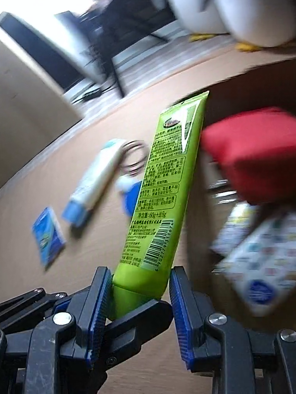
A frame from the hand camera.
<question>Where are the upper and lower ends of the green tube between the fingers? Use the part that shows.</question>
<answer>(x=190, y=86) and (x=129, y=324)</answer>
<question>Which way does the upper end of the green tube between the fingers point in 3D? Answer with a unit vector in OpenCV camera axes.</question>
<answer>x=0.25, y=-0.91, z=0.33</answer>
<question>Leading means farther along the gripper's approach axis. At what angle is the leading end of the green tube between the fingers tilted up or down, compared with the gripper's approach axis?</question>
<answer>60° up.</answer>
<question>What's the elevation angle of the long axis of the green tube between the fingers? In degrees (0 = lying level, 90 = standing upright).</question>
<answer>1°.</answer>
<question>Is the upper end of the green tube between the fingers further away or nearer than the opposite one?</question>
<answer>Further away.</answer>
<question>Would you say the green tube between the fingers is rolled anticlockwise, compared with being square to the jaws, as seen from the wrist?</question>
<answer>No.</answer>
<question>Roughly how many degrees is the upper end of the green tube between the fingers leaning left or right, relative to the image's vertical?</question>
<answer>14° right.</answer>
